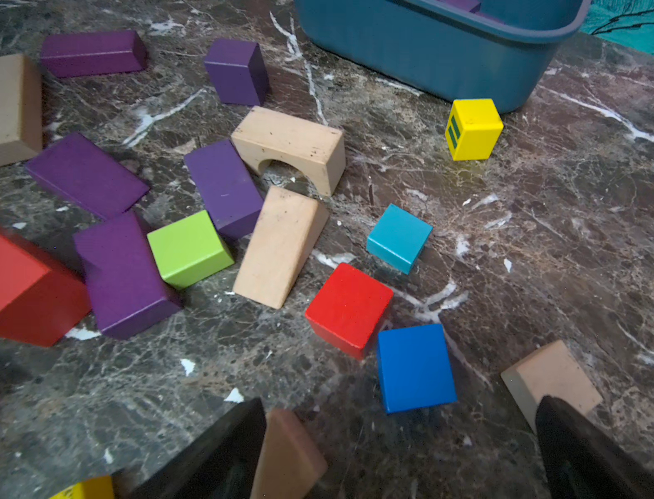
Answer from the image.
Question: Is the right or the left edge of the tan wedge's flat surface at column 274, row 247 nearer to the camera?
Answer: Right

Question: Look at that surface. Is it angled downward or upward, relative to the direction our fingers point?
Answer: Up

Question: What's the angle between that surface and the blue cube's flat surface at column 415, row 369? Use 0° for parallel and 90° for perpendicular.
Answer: 22°

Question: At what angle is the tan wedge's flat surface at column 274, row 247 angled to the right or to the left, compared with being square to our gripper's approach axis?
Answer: 6° left

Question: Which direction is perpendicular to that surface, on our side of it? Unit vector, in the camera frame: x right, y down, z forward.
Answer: [-0.32, -0.16, -0.93]

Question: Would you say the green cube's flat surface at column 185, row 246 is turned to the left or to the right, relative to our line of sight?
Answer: Left

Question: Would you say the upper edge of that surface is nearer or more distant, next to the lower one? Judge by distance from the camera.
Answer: More distant

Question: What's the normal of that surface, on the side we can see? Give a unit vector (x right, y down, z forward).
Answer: [-0.13, -0.46, -0.88]

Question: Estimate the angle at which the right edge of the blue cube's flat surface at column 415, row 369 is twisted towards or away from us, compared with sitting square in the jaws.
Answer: 5° away

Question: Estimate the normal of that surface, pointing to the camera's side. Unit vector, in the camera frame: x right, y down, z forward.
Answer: [-0.12, -0.48, -0.87]

